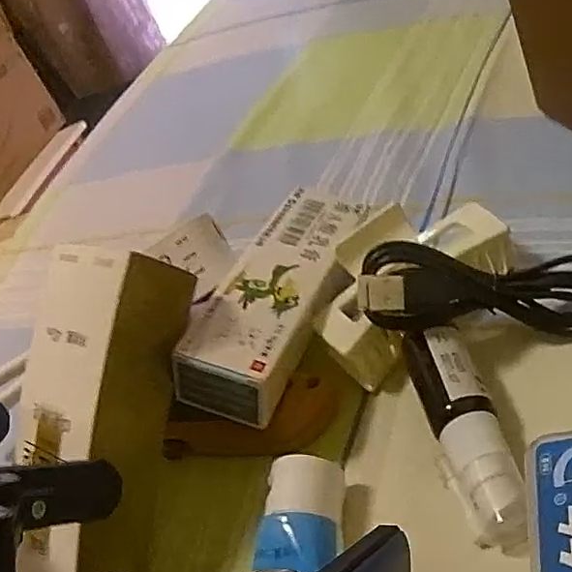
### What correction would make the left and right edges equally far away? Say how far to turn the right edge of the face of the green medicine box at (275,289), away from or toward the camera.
turn it toward the camera by 3 deg

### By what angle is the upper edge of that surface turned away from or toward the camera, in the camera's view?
away from the camera by 51 deg

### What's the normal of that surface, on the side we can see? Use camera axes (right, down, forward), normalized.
(0.04, -0.78, -0.63)

